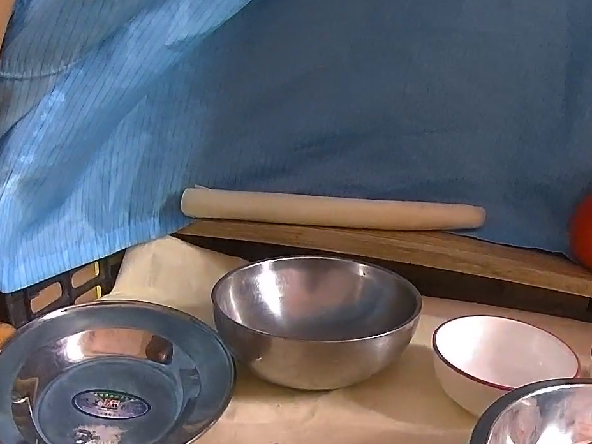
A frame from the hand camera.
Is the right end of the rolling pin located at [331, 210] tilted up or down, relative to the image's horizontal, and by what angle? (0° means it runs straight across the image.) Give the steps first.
Ends: right [483, 225]; left [180, 207]
Result: Down by 4 degrees

